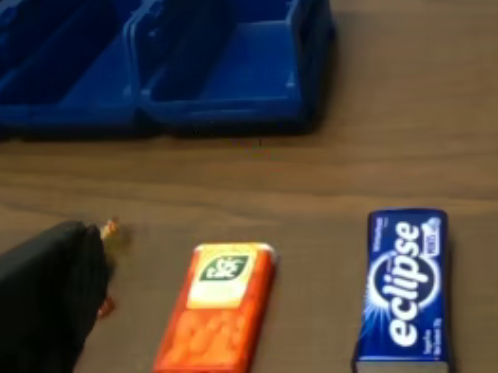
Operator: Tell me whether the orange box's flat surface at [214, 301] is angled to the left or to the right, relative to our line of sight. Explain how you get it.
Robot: Normal (right, down, forward): (-0.23, -0.70, -0.68)
Result: Left
